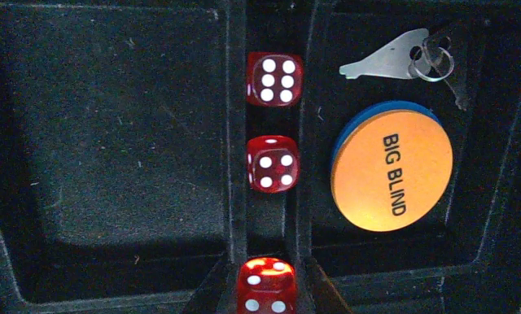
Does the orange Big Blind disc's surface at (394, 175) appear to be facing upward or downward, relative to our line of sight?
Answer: Down
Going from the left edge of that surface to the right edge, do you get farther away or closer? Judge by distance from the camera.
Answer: Farther away
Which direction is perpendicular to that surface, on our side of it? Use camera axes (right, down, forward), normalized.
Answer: x=0.17, y=0.29, z=-0.94
